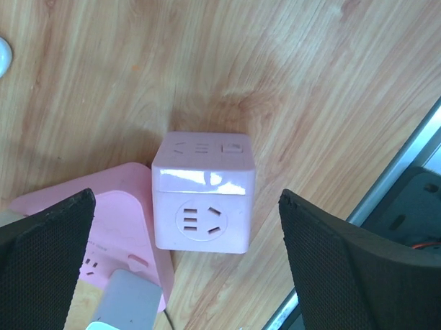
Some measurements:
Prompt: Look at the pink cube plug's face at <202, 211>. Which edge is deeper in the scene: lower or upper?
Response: lower

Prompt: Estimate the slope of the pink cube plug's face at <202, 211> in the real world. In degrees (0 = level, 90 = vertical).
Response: 1 degree

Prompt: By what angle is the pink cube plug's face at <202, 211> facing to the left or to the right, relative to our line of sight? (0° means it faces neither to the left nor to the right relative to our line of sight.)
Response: left by 4 degrees

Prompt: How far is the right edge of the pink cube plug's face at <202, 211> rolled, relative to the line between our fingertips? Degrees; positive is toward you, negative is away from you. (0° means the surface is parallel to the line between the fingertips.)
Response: 4

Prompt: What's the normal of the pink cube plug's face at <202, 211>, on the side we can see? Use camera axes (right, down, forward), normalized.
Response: (-0.01, 0.41, -0.91)

